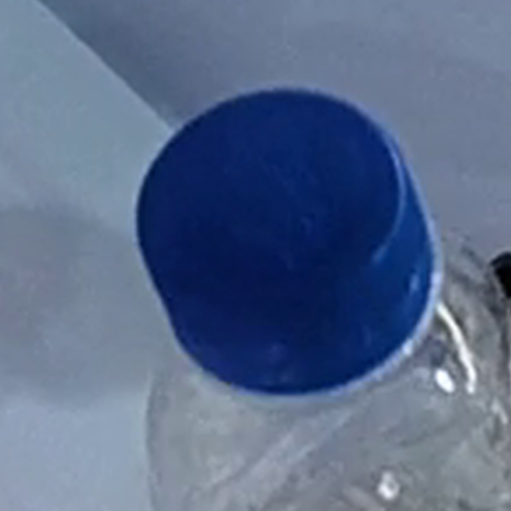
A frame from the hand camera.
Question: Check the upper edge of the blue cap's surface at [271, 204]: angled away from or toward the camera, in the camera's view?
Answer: Away

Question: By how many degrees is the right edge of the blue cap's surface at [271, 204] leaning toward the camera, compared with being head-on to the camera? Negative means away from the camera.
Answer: 10

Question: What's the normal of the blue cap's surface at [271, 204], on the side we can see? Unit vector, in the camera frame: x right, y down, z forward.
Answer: (-0.18, -0.33, -0.93)

